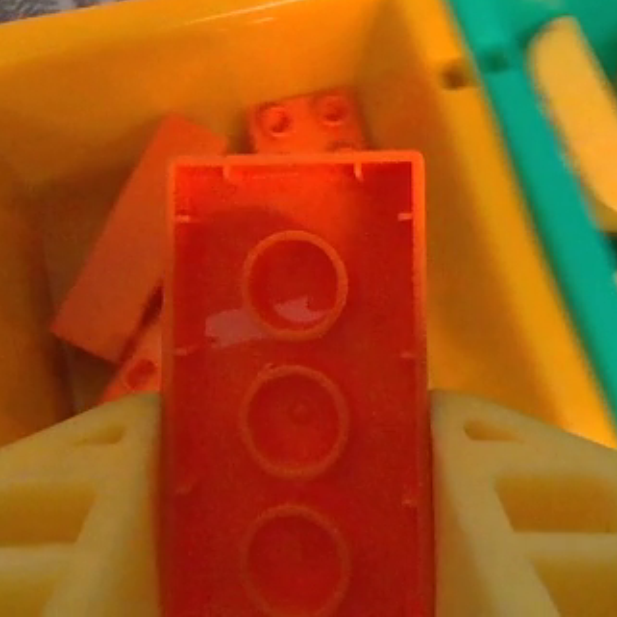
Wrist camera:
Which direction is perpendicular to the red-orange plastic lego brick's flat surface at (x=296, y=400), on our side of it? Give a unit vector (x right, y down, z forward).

x=-0.05, y=-0.01, z=-1.00

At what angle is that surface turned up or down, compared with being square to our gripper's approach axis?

38 degrees up

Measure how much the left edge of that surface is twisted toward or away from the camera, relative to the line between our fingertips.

4 degrees away

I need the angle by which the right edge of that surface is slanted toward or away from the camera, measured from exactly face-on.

4 degrees toward

